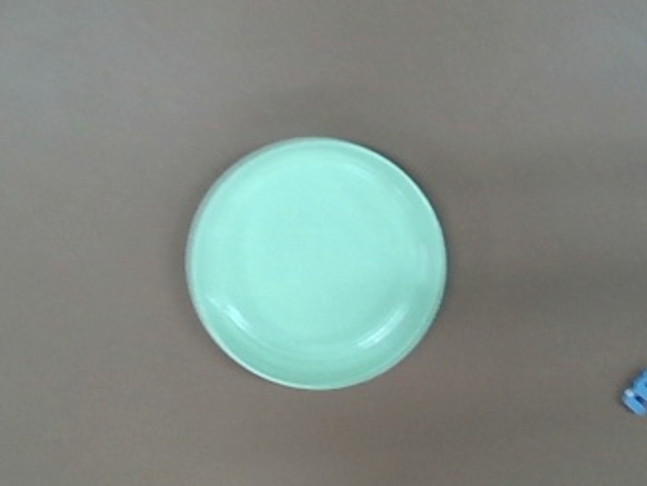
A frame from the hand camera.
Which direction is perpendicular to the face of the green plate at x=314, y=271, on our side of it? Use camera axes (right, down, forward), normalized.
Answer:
x=0.02, y=0.17, z=-0.99
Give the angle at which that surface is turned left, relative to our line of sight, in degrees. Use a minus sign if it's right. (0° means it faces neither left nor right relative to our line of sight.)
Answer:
-1
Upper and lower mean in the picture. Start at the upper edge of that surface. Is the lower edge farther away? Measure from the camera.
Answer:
yes
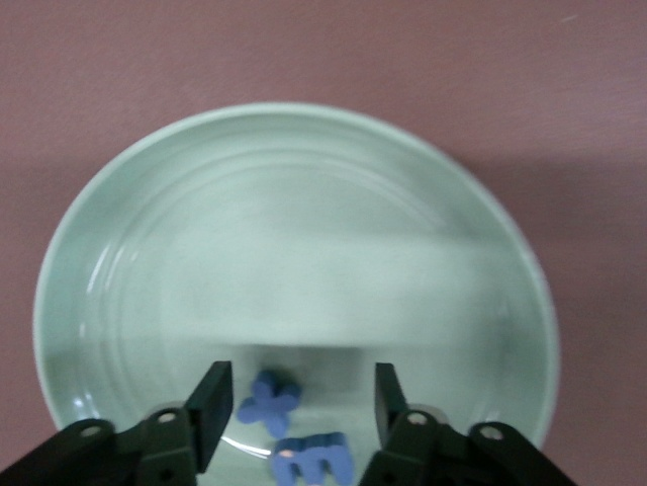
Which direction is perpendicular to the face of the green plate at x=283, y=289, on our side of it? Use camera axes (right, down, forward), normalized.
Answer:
x=-0.09, y=0.22, z=-0.97
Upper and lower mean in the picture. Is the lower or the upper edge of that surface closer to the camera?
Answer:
upper
